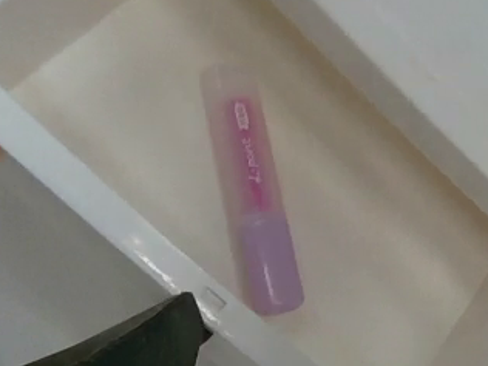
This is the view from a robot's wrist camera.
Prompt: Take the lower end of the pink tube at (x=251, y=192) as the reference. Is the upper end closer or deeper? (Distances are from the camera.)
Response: deeper

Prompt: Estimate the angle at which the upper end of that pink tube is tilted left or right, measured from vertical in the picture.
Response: left by 12 degrees

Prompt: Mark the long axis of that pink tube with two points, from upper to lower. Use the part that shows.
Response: (x=225, y=64) and (x=277, y=314)

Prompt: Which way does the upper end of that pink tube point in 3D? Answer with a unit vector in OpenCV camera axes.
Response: (-0.19, -0.95, 0.24)

